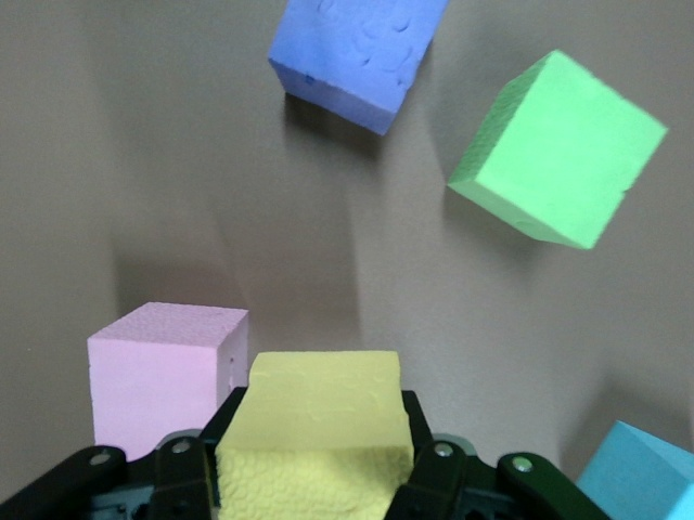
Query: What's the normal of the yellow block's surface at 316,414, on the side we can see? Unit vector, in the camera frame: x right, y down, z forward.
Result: [0.00, -0.98, -0.21]
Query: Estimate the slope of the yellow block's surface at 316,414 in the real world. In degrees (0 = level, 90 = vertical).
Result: 87°
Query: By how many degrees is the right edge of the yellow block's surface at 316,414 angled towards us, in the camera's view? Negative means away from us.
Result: 3
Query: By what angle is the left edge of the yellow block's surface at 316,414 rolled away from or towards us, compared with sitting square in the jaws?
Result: 1° towards
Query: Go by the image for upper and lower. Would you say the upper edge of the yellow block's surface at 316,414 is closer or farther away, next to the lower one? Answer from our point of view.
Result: farther away
